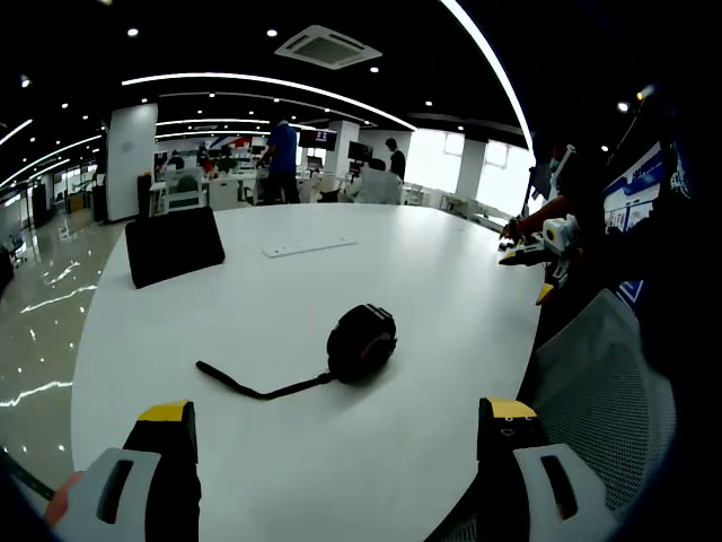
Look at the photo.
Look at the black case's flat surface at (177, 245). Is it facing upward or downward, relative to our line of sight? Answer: Up.
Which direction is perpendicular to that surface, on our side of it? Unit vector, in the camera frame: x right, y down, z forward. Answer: (0.73, -0.18, -0.66)
